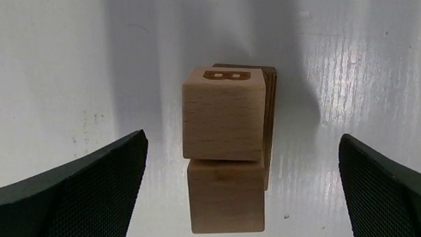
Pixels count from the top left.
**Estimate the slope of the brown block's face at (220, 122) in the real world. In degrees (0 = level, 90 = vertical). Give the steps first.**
Normal (right, down, forward): [-0.08, 0.29, -0.95]
Up: [-0.09, 0.35, -0.93]
Result: 4 deg.

